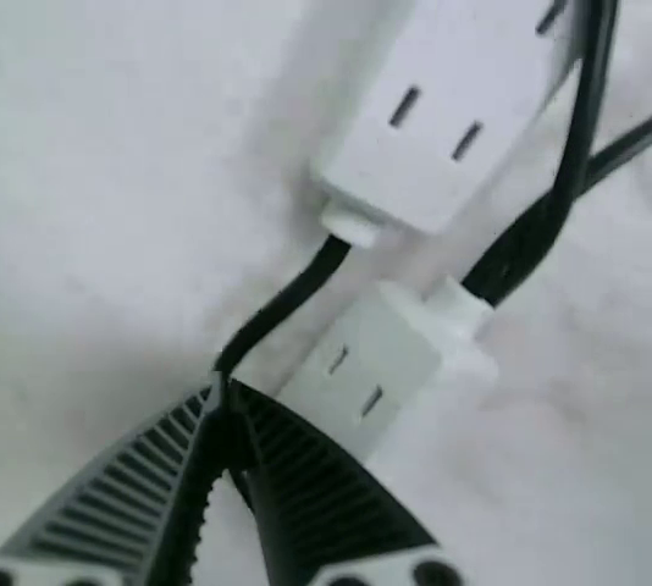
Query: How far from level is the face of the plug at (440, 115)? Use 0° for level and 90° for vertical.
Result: 2°
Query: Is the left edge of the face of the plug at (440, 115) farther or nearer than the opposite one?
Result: Nearer
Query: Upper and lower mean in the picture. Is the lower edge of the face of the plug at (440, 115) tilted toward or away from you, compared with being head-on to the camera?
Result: Away from me
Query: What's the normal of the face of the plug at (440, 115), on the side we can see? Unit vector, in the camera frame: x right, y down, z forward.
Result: (0.16, 0.52, -0.84)
